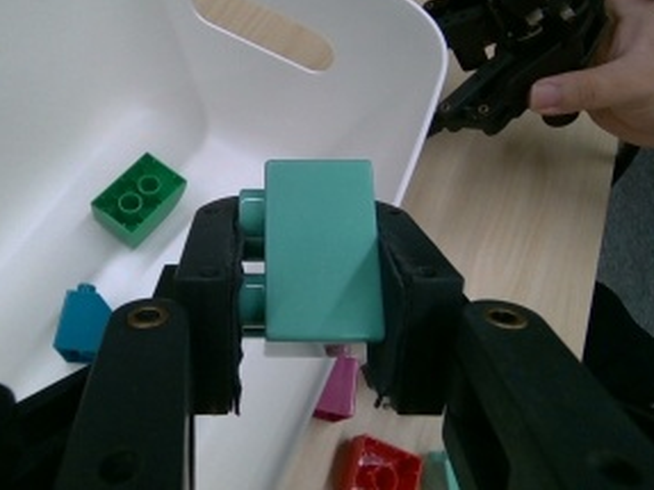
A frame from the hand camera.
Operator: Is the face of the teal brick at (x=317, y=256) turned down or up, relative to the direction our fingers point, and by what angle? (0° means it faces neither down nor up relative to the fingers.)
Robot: 40 degrees up.
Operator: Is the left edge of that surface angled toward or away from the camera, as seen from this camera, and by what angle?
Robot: 3 degrees toward.
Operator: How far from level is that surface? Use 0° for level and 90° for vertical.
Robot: 13 degrees.
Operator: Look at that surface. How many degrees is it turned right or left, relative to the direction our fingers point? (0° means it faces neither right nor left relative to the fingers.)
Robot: 5 degrees left.
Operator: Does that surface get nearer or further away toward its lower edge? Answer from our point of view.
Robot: Nearer.
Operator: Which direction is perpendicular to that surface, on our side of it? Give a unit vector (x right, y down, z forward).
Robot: [0.07, -0.33, -0.94]
